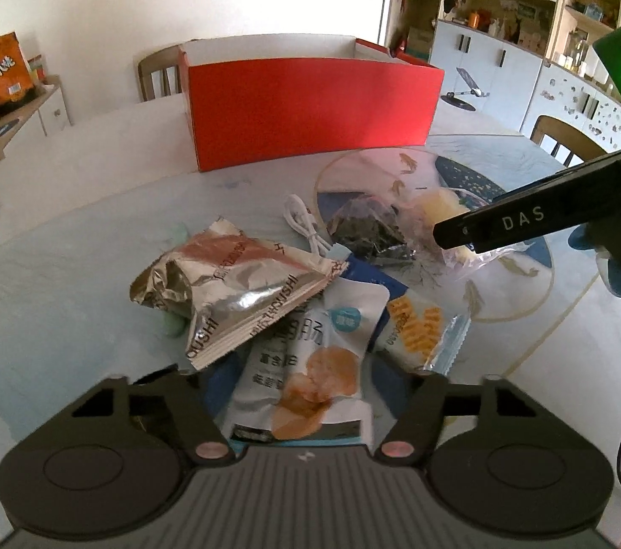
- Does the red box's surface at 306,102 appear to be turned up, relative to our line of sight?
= no
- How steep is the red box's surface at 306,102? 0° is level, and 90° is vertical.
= 87 degrees
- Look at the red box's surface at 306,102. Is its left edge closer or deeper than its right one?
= closer
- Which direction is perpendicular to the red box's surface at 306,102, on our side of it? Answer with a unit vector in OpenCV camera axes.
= (0.37, 0.75, -0.54)
